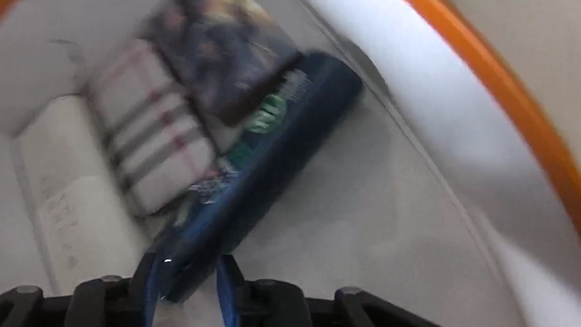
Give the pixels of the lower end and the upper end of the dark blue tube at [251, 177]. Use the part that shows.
[157, 291] and [340, 60]
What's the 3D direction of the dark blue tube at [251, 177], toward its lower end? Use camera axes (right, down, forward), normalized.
[-0.62, 0.78, 0.01]
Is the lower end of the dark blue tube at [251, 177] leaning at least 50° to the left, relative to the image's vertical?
no
